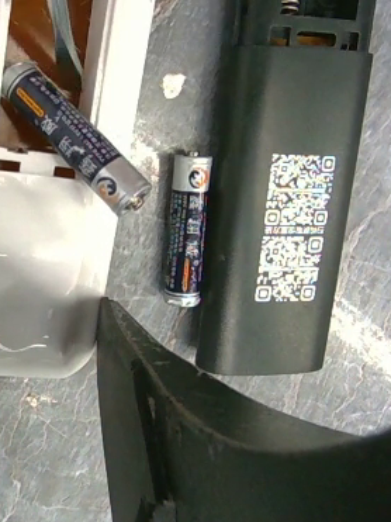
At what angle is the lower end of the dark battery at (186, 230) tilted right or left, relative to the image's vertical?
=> left by 5°
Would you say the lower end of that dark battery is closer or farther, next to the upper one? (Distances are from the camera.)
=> farther
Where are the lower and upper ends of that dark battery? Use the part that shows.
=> (180, 306) and (192, 153)
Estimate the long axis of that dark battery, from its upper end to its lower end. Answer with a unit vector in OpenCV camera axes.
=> [-0.08, 0.97, 0.24]
